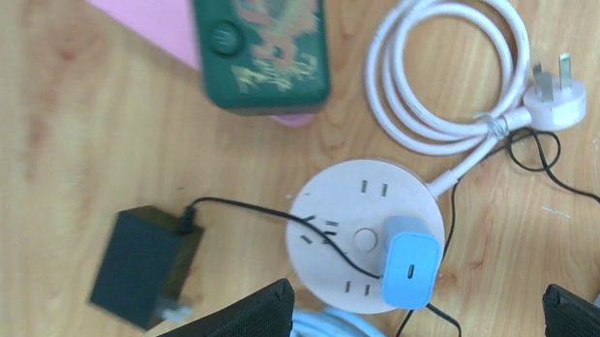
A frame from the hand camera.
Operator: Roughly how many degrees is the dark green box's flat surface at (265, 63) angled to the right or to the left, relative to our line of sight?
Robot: 6° left
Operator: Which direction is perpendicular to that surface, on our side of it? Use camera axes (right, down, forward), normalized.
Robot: [-0.04, 0.08, -1.00]
